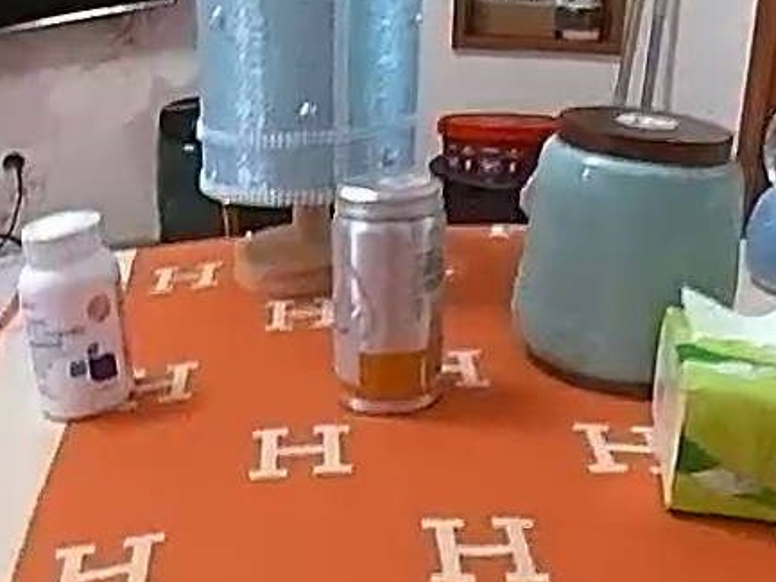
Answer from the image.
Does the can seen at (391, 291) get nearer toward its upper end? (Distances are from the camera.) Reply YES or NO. YES
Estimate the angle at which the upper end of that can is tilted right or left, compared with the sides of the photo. 1° right
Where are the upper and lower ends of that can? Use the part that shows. (393, 170) and (389, 412)
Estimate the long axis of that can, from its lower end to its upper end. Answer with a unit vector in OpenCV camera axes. [0.00, -0.96, -0.27]
